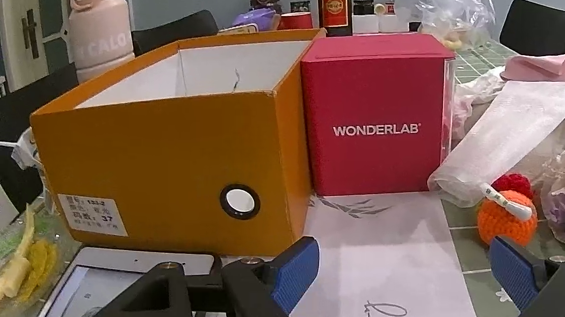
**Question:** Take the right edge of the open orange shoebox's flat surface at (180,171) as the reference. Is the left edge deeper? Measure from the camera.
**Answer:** yes

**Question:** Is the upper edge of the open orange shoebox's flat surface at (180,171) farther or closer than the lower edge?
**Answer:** closer

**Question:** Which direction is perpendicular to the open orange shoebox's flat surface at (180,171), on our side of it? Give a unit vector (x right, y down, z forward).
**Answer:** (-0.15, 0.47, -0.87)

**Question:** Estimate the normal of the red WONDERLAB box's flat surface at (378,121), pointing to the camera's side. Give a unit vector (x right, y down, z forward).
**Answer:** (-0.17, 0.47, -0.87)

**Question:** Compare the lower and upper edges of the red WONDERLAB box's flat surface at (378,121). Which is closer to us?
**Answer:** the upper edge

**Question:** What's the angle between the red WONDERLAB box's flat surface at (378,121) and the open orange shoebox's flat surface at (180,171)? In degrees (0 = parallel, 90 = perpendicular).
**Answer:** 1 degree

